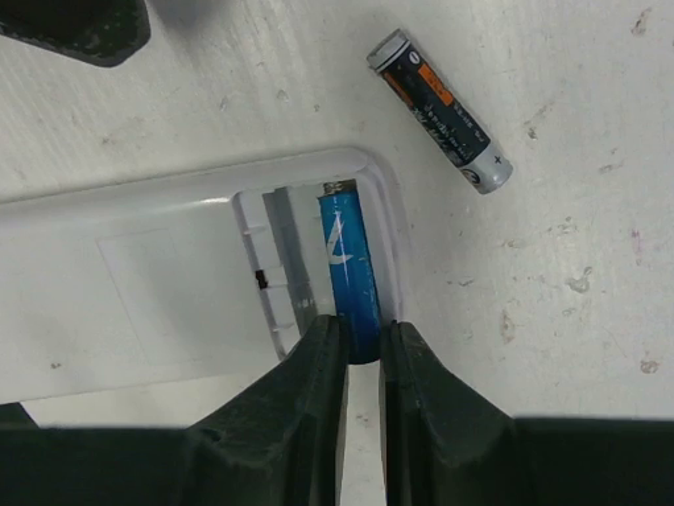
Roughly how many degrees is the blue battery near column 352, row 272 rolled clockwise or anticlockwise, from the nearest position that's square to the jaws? Anticlockwise by 12 degrees.
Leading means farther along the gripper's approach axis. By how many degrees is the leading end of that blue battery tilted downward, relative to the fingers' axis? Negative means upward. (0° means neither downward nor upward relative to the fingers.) -53
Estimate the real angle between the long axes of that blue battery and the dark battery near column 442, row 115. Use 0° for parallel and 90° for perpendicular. 34 degrees.
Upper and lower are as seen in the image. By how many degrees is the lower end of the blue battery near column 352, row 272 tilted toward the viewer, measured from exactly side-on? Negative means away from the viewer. -14
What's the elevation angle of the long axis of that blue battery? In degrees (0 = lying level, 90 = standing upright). 15 degrees.
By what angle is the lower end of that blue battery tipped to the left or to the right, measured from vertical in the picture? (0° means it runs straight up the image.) To the right by 11 degrees.
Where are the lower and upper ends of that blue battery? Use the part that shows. column 369, row 361 and column 335, row 182
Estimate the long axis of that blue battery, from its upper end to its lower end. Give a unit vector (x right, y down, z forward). x=0.18, y=0.96, z=0.19
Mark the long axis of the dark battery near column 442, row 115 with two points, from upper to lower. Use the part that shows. column 382, row 43 and column 500, row 186
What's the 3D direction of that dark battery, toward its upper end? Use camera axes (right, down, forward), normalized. x=-0.68, y=-0.68, z=-0.28
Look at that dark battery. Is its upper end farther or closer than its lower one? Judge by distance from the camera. Closer.
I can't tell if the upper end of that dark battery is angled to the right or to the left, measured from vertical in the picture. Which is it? To the left.
